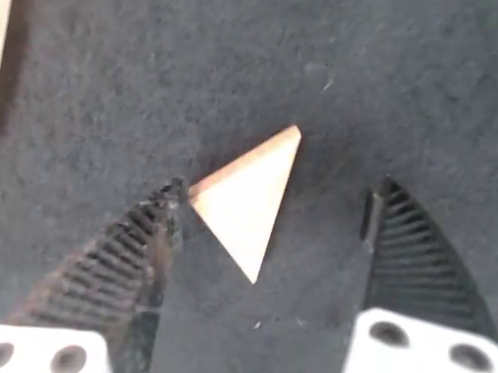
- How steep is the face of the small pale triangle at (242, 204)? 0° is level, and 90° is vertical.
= 1 degree
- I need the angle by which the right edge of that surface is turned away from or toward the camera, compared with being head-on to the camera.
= 5 degrees away from the camera
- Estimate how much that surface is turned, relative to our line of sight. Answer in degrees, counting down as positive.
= 32
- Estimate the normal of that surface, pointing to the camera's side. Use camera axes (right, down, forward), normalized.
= x=0.08, y=0.50, z=-0.86
